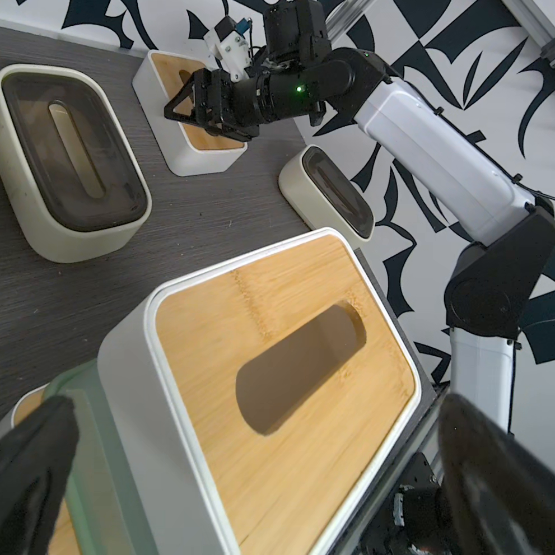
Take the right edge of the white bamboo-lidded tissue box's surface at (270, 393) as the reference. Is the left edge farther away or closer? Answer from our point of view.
Closer
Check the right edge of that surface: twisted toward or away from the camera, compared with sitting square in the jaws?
Away from the camera
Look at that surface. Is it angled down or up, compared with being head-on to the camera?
Up
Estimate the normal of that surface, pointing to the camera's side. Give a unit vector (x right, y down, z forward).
(0.65, -0.40, -0.65)
